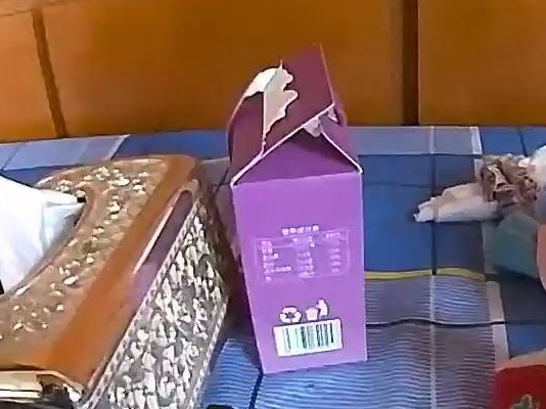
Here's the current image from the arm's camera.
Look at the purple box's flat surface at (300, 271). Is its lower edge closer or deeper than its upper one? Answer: deeper
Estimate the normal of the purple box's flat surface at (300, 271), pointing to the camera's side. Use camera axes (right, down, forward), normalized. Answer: [0.05, 0.51, -0.86]
